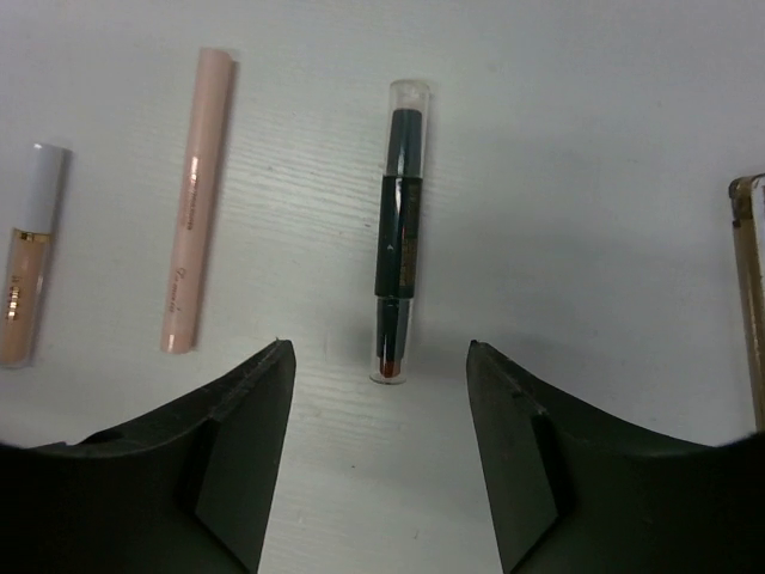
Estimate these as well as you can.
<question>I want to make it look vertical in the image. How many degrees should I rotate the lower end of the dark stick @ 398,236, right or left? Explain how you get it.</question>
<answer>Ends: lower 388,382; upper 409,80
Result: turn it right by 4 deg</answer>
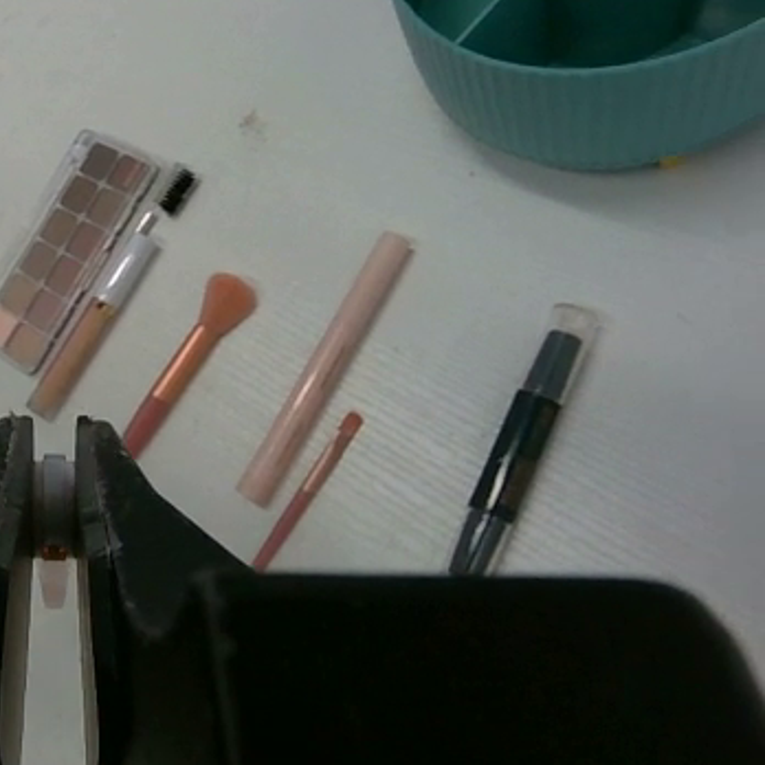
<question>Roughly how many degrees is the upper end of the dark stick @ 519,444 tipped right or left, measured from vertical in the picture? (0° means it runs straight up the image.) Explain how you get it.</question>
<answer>Ends: upper 578,308; lower 461,578
Result: right by 23 deg</answer>
